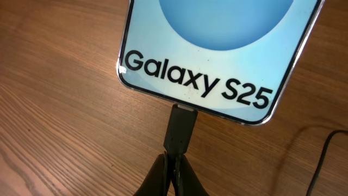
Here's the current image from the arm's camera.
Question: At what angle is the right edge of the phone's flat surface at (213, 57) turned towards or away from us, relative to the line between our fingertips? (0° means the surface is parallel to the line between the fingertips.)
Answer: Towards by 11 degrees

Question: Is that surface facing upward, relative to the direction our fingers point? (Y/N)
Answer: Y

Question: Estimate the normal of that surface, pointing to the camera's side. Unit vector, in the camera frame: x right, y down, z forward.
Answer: [-0.18, 0.24, -0.95]

